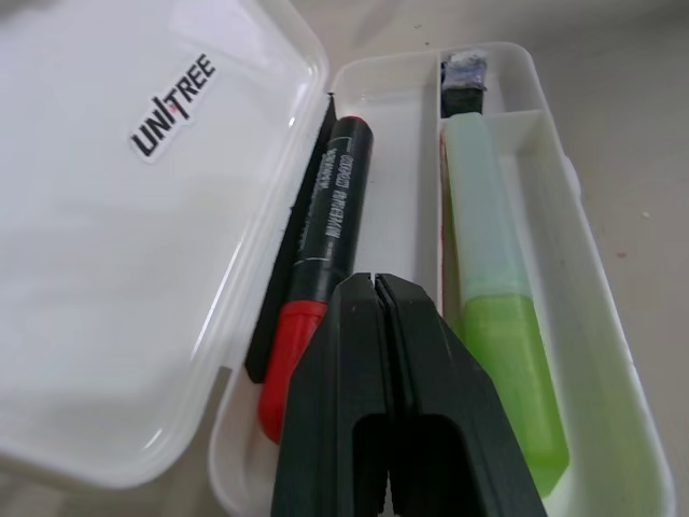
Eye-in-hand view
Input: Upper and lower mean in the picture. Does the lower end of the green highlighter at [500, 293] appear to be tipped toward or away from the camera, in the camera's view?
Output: toward
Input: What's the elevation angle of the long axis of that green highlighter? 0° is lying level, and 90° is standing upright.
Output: 2 degrees
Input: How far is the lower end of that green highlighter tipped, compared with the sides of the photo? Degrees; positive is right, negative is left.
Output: 13
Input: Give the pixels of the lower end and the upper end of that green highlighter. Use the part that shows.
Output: [546, 495] and [457, 113]
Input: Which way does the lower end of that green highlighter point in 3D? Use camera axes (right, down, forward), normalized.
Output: (-0.06, 0.73, -0.68)
